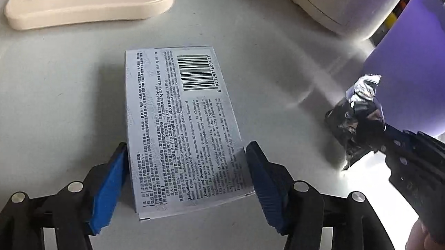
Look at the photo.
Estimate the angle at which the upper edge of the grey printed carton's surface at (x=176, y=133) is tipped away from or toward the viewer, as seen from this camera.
18° away from the viewer
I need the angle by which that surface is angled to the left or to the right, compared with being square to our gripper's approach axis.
12° to the right
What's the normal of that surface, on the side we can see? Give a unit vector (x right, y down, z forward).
(0.31, -0.35, -0.88)
